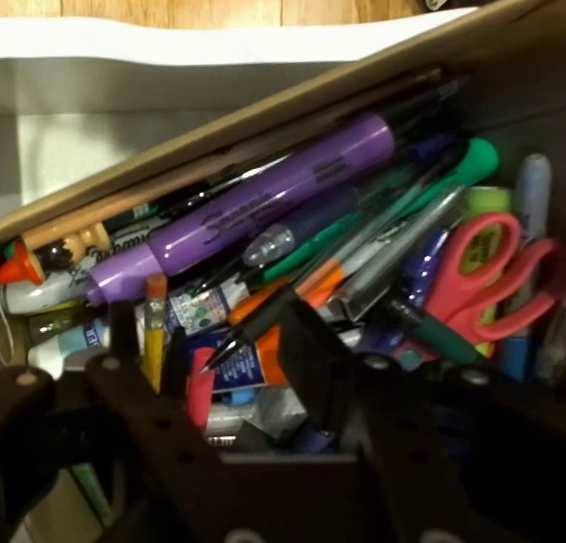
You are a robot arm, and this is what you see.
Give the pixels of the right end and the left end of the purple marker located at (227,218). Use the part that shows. (389,126) and (87,298)
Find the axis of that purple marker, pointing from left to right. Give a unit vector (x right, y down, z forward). [0.84, -0.49, 0.22]
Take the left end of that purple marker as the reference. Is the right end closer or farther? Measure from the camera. Farther.
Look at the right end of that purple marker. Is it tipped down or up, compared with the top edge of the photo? Up.
